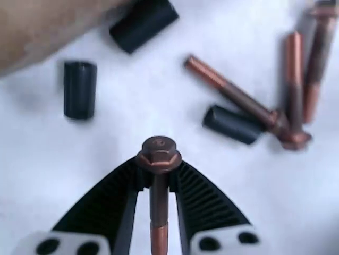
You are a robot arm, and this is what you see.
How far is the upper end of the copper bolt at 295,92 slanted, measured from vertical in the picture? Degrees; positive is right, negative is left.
-3
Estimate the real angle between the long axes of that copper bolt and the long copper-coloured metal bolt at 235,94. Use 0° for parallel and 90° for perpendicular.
45 deg
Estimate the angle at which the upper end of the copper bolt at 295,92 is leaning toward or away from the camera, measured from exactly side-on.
Toward by 12 deg
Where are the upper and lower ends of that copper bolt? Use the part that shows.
292,32 and 297,150
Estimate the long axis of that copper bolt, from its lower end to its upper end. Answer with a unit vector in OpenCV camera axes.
(-0.18, -0.95, -0.26)
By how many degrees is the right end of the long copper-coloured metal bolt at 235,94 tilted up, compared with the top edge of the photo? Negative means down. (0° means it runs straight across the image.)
-36
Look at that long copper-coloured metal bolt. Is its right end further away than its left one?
Yes
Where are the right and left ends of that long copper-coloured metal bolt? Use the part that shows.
288,132 and 187,58
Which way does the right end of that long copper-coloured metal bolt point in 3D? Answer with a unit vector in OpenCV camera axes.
(0.82, 0.54, 0.18)
